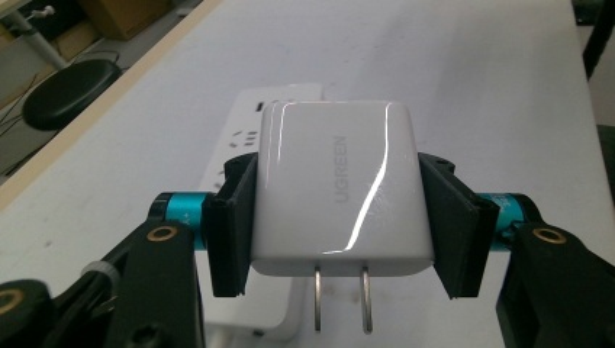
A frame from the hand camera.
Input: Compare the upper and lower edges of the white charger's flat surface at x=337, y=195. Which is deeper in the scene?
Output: Upper.
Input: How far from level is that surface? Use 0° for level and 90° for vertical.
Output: 16 deg.
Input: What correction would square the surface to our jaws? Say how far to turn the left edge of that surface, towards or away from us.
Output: Turn it towards us by 1 deg.
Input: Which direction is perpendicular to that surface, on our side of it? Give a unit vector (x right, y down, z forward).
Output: [-0.02, -0.45, -0.89]
